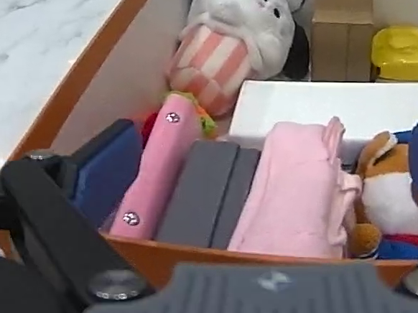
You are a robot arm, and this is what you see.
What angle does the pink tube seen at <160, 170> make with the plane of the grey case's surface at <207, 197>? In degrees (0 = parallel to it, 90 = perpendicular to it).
5 degrees
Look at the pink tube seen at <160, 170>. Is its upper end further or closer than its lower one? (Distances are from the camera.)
Further
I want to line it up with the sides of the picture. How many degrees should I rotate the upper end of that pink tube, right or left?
Turn it 21 degrees left
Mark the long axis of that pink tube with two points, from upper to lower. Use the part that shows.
<189, 97> and <131, 244>
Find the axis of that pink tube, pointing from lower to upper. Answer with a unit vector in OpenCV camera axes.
[0.22, -0.70, 0.68]
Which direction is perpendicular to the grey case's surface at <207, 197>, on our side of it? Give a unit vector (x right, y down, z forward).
[-0.16, -0.78, -0.61]
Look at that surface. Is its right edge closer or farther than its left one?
Closer
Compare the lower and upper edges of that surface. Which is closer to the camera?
The lower edge
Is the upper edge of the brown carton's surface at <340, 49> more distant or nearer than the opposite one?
Nearer
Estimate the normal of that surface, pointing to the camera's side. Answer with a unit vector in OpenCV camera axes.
[-0.25, 0.67, -0.70]
